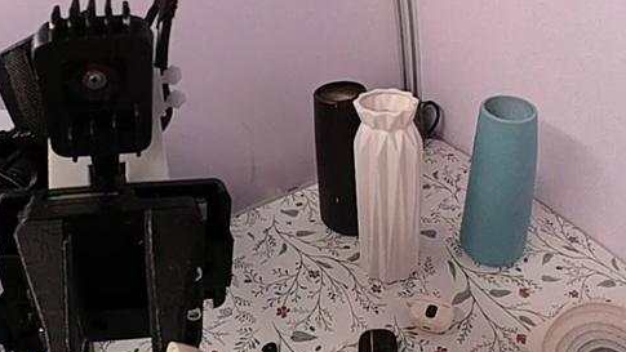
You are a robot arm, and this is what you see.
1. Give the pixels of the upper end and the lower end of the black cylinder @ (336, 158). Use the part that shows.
(333, 81) and (336, 235)
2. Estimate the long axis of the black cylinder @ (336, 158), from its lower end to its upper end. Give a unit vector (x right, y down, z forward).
x=-0.03, y=-0.86, z=-0.51
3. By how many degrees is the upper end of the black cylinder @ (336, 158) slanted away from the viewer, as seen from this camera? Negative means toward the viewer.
-30
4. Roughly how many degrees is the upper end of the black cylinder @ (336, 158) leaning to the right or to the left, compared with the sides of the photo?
To the left by 1°
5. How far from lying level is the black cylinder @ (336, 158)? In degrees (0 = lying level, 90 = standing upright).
85°
